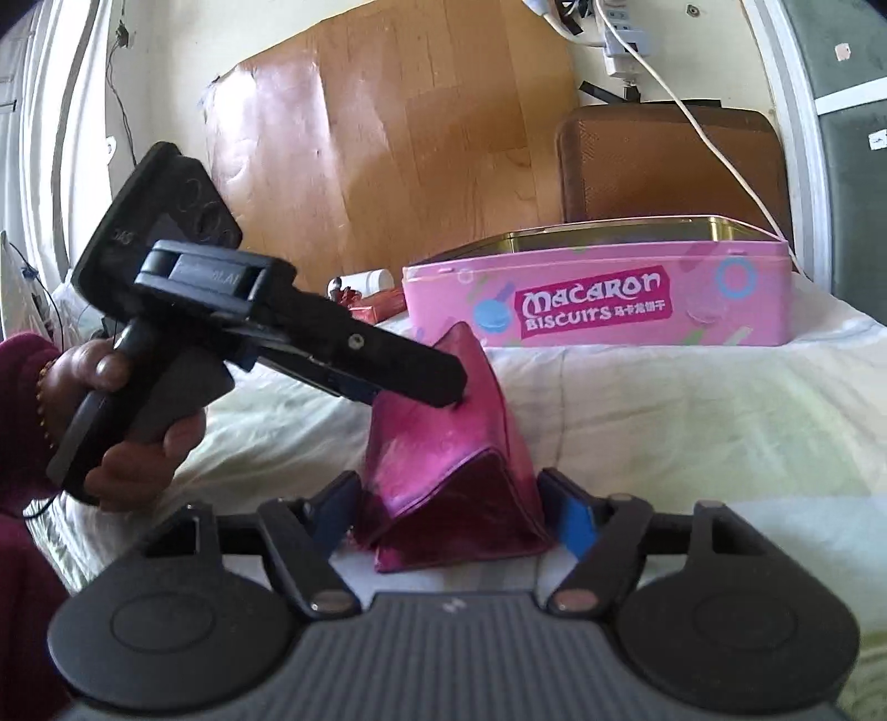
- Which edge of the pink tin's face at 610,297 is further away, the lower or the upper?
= Lower
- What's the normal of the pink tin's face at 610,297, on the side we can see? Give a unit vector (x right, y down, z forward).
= (-0.43, 0.39, -0.81)
